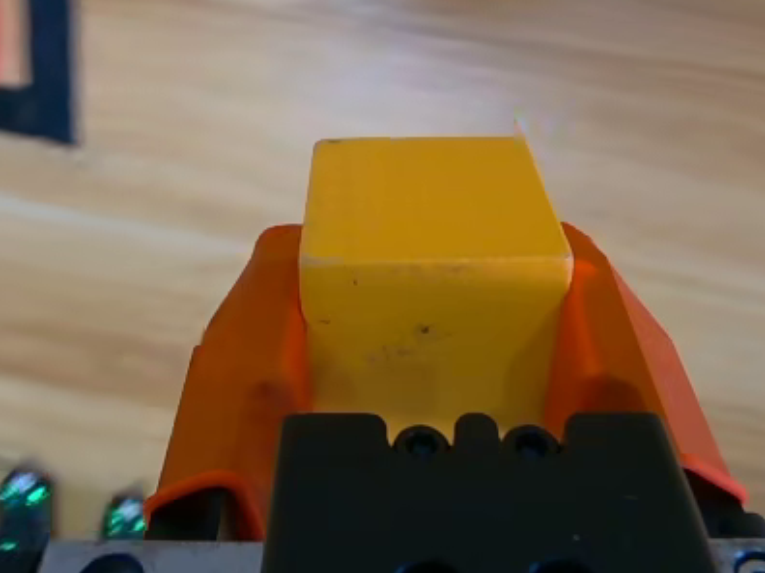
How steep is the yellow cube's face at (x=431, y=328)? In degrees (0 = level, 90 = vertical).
7°

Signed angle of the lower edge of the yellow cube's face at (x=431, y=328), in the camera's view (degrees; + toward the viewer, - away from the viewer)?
-39

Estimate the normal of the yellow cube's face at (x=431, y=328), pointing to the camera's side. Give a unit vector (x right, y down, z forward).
x=0.01, y=0.59, z=-0.81

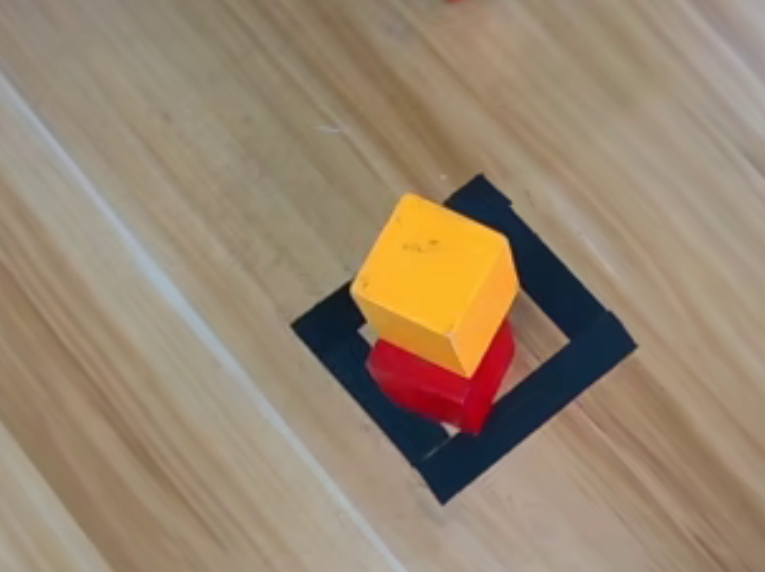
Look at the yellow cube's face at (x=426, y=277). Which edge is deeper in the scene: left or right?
left

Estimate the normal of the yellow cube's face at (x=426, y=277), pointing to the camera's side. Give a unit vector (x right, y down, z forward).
x=-0.23, y=-0.44, z=-0.87

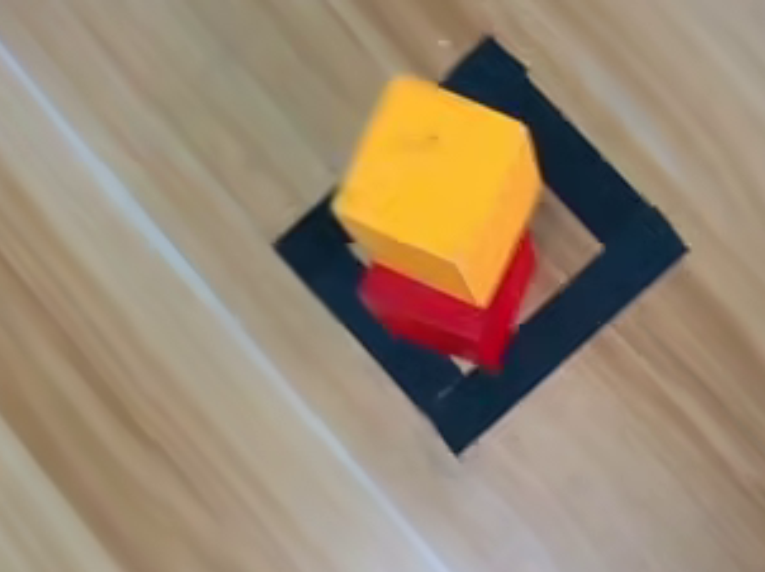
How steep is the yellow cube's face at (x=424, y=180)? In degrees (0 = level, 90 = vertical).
2°

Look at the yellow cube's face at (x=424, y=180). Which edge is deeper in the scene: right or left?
left

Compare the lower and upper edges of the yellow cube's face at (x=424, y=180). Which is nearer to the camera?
lower

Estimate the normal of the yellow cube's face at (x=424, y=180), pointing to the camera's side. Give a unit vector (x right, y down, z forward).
x=-0.27, y=-0.33, z=-0.91

